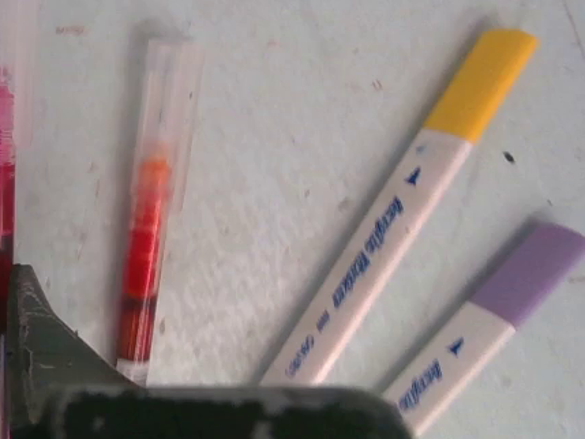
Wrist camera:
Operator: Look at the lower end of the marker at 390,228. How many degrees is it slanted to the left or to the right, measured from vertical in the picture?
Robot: 32° to the left
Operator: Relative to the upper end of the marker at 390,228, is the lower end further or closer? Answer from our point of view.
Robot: closer
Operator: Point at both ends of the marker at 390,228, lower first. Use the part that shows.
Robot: 283,396 and 516,30
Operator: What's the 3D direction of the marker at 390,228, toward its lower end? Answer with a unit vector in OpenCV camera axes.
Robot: (-0.48, 0.87, -0.10)
